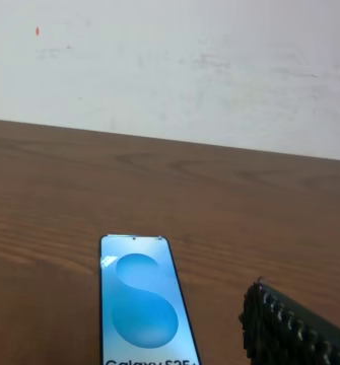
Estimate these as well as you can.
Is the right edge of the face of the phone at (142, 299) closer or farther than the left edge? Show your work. Normal (right, down, forward): x=0.16, y=-0.84, z=-0.51
Result: Farther.
